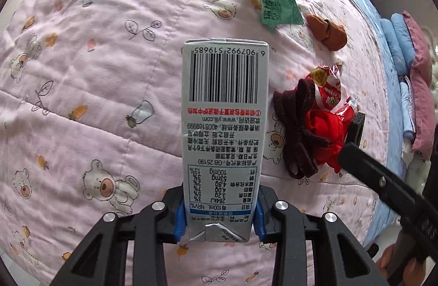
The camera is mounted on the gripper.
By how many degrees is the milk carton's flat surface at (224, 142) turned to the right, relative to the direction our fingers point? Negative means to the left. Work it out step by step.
Normal (right, down, forward): (-0.01, 0.26, -0.97)
Fingers: (-0.01, -0.32, 0.95)
Result: -1

